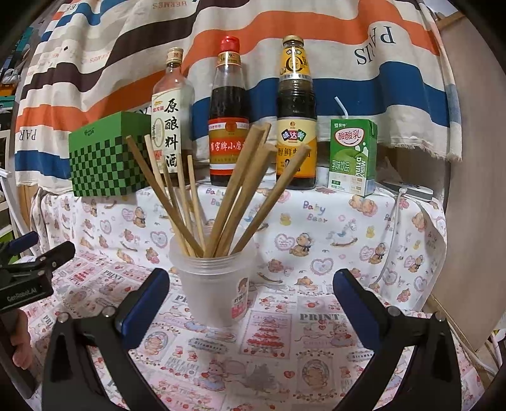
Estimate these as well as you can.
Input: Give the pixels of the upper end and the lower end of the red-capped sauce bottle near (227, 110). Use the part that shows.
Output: (232, 36) and (224, 186)
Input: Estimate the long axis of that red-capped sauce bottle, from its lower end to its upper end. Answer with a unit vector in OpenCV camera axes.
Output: [0.03, -0.98, -0.19]
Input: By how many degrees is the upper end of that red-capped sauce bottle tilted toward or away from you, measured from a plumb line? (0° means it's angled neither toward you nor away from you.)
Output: away from me by 3°
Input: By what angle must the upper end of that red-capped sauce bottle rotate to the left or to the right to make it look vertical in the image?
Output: turn it to the left by 3°
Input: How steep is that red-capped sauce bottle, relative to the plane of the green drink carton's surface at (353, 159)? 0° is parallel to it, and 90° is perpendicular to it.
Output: 3°
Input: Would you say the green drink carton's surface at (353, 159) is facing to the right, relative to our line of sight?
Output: no
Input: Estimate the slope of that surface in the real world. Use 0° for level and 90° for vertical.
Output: 90°
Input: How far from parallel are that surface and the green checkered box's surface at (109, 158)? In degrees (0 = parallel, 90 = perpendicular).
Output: 49°
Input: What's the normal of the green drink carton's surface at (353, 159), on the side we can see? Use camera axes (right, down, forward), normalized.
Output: [-0.81, 0.13, -0.57]
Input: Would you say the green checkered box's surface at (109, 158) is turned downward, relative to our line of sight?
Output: yes
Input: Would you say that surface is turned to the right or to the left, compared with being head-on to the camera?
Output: to the left
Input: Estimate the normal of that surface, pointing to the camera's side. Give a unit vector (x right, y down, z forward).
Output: [-0.10, 0.30, -0.95]
